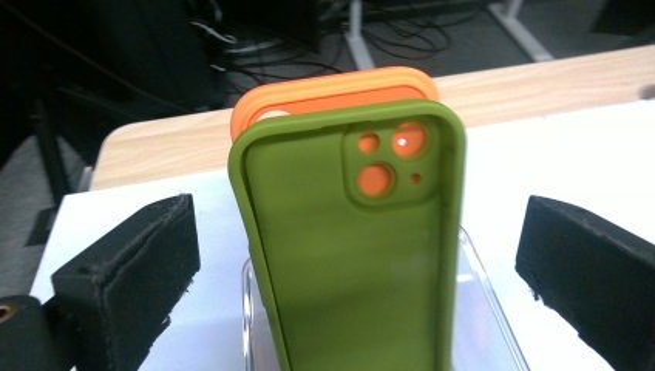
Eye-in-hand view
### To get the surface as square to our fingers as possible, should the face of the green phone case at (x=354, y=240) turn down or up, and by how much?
turn it 3 deg up

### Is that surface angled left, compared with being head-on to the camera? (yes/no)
no

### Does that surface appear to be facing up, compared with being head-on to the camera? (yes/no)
no

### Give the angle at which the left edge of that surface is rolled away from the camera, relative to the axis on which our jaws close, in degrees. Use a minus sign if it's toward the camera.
-8

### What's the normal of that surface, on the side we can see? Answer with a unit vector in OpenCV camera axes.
(0.13, 0.36, -0.92)

